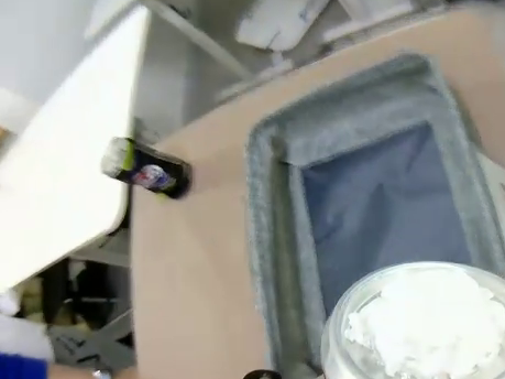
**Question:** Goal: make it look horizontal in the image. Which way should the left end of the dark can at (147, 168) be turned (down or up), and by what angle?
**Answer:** turn it down by 21°

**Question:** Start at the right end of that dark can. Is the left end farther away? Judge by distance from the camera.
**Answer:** no

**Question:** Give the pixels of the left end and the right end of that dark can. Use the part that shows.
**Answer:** (105, 152) and (190, 185)

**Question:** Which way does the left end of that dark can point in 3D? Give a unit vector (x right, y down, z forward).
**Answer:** [-0.66, -0.29, -0.70]

